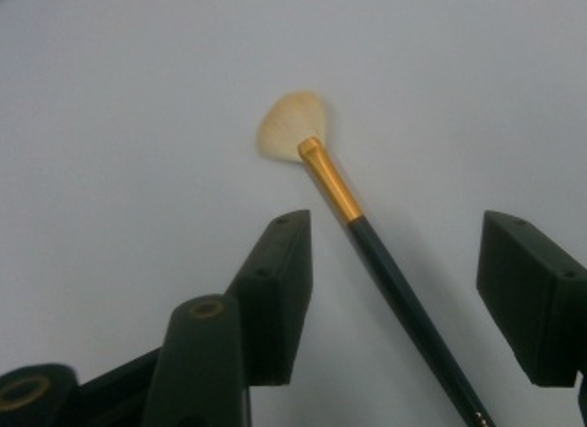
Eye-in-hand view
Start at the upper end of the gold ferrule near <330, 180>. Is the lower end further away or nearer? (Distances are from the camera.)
nearer
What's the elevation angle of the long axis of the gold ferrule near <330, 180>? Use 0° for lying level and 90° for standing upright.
2°
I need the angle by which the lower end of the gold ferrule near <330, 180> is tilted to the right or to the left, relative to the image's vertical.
right by 32°
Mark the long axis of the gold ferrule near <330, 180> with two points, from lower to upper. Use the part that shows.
<354, 219> and <304, 141>
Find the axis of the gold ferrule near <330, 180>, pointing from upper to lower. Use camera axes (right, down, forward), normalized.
[0.48, 0.82, -0.31]
